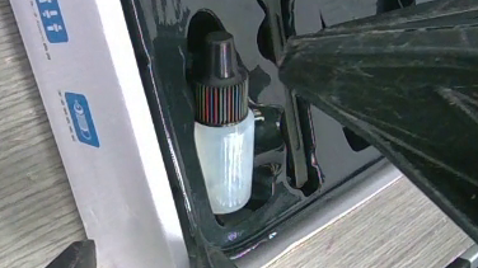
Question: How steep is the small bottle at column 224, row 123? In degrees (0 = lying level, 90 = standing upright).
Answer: 5 degrees

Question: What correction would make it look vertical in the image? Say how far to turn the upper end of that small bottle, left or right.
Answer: turn it right by 4 degrees

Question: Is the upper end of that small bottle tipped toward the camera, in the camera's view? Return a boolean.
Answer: true

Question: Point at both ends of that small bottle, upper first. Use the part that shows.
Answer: column 217, row 31 and column 230, row 213

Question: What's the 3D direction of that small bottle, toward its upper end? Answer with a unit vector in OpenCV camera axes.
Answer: (-0.06, -0.94, -0.33)

